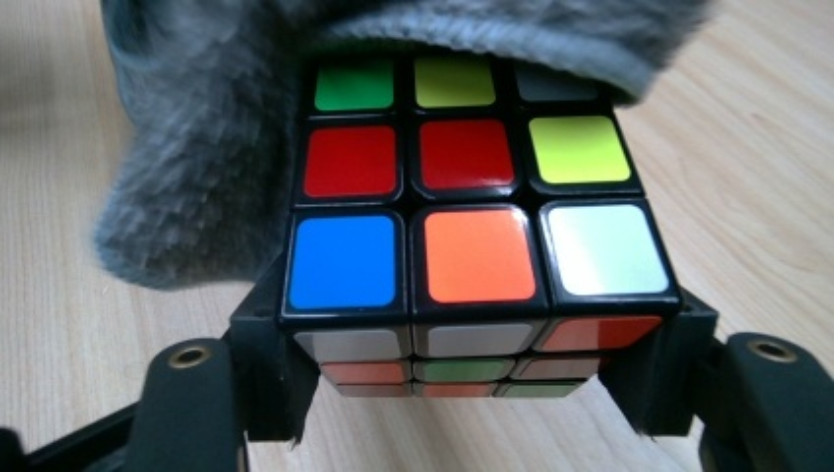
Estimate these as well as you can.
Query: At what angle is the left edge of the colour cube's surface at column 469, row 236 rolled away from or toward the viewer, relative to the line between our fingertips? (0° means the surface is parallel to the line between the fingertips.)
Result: away from the viewer by 2 degrees
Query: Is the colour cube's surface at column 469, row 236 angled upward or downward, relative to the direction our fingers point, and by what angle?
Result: upward by 43 degrees
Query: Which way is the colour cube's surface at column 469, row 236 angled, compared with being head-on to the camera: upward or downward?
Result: upward
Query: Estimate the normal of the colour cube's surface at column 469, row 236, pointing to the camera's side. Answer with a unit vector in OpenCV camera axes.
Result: x=-0.03, y=-0.44, z=-0.90
